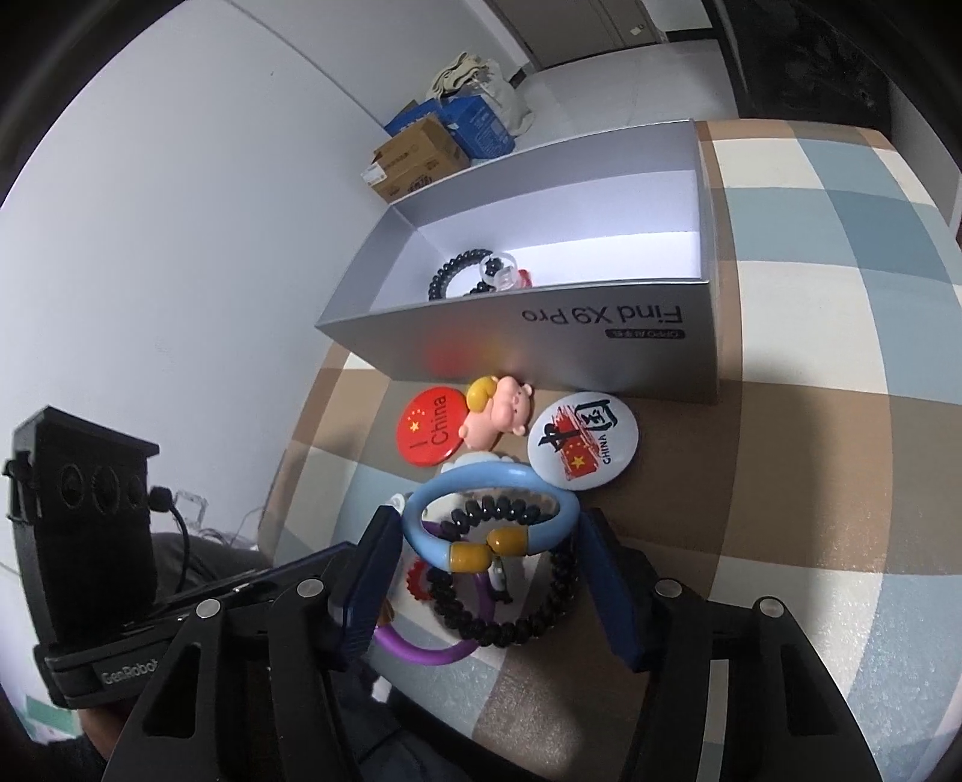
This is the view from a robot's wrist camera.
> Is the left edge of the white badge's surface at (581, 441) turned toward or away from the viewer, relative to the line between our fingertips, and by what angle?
22 degrees away
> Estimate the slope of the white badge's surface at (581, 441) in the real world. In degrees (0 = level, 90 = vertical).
10 degrees
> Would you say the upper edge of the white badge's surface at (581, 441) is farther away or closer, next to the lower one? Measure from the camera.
Farther away
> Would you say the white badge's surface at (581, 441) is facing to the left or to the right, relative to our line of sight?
Left
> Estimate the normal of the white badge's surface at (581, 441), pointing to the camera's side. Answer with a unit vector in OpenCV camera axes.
[-0.39, -0.54, -0.75]
